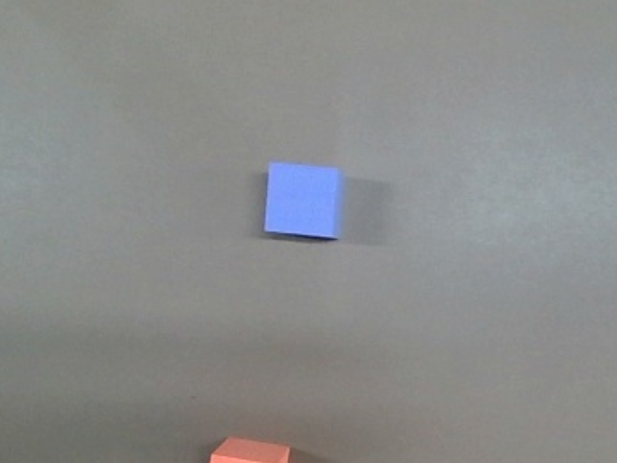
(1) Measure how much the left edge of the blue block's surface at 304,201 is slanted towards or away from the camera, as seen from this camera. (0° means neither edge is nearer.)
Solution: Away by 9°
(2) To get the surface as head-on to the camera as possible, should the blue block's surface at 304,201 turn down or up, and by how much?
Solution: Turn it down by 4°
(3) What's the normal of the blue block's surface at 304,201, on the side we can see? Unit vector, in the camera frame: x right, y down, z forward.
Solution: (-0.15, -0.03, -0.99)
